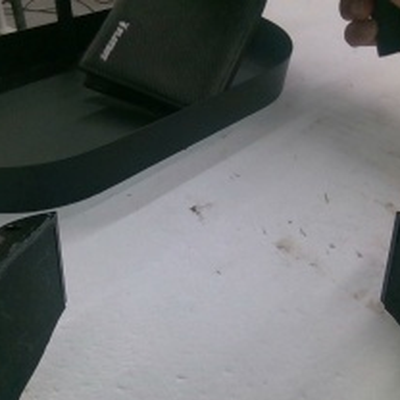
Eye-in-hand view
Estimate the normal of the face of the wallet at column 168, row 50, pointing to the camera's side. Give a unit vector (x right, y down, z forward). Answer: (0.04, -0.17, -0.98)
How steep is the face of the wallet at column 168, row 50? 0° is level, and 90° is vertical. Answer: 41 deg
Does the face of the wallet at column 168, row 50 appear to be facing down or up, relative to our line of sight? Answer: up
